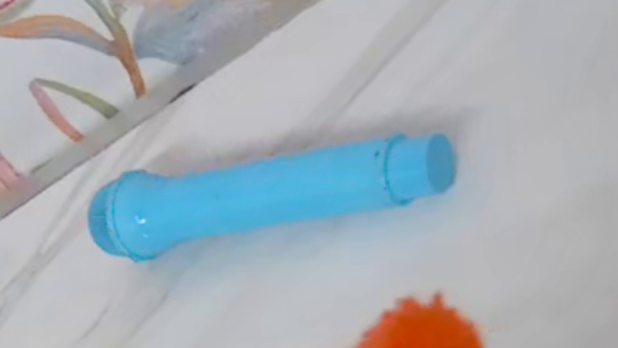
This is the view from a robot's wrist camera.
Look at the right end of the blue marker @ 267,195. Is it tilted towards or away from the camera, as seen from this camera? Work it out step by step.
Ends: right 455,161; left 89,227
Axis, left to right (right, down, forward): [0.82, -0.12, -0.56]
Result: Towards.
